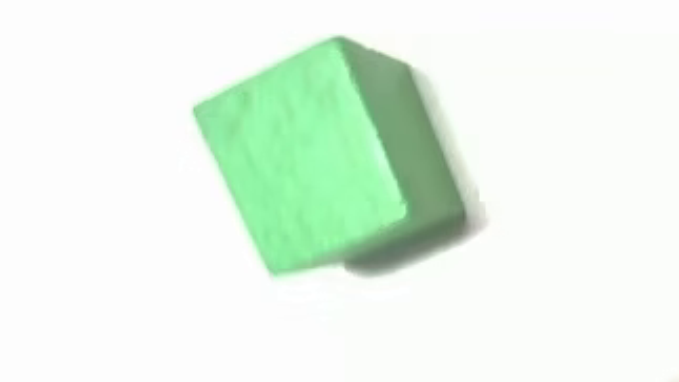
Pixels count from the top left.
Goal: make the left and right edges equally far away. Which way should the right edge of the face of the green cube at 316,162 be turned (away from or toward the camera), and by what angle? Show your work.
Normal (right, down, forward): (-0.40, 0.00, -0.92)
Result: Turn it 25 deg away from the camera

